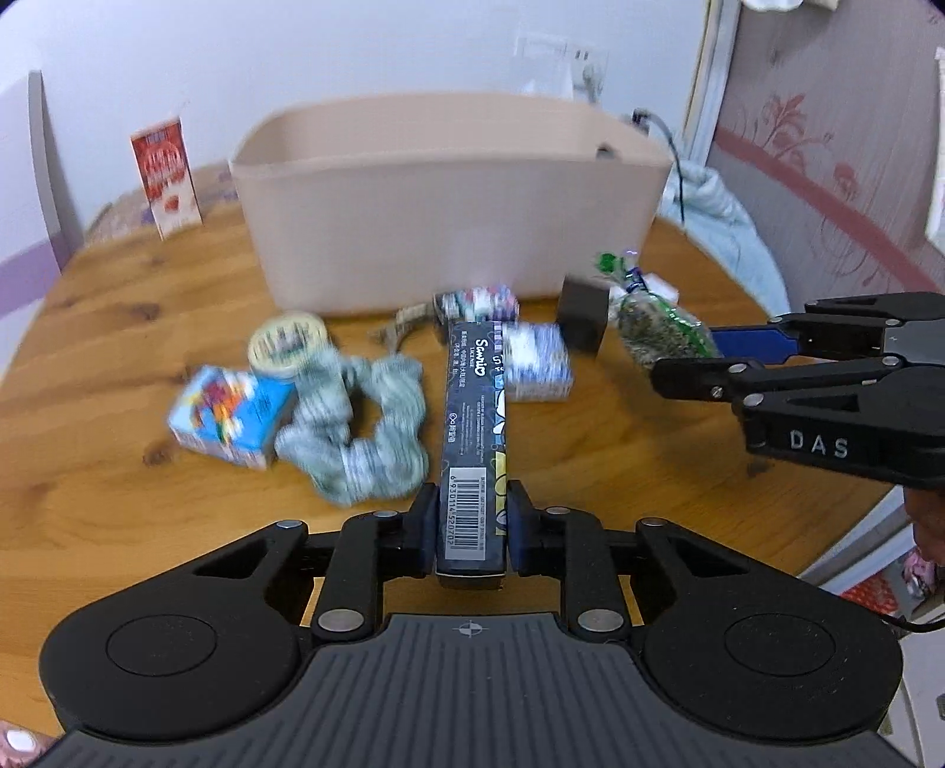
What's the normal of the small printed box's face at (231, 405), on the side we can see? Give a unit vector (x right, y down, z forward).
x=0.09, y=-0.66, z=-0.74
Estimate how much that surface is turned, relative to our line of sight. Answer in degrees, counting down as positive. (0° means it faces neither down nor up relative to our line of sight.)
-42
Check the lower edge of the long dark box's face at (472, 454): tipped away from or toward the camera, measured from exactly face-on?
toward
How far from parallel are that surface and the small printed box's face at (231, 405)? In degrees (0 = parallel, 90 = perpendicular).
8°
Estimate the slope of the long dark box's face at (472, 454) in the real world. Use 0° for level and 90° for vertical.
6°
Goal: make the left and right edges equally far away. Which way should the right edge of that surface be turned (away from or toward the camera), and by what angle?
turn it away from the camera by 2°
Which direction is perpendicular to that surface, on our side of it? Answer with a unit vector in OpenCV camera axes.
x=-0.03, y=-0.61, z=-0.79
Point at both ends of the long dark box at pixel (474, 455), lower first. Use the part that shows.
(471, 588) and (478, 321)
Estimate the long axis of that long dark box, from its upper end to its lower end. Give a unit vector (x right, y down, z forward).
x=-0.03, y=0.79, z=-0.61
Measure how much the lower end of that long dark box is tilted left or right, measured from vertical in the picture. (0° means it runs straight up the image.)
left by 2°
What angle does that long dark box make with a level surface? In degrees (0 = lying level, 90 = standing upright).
4°
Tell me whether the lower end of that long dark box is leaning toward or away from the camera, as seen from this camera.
toward
